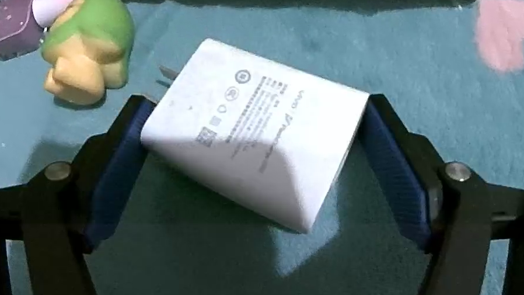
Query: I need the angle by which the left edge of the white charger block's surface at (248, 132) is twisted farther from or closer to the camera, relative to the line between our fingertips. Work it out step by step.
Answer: Normal (right, down, forward): [-0.11, -0.31, -0.94]
Line between the fingertips: [1.00, 0.00, 0.02]
Result: farther by 8°
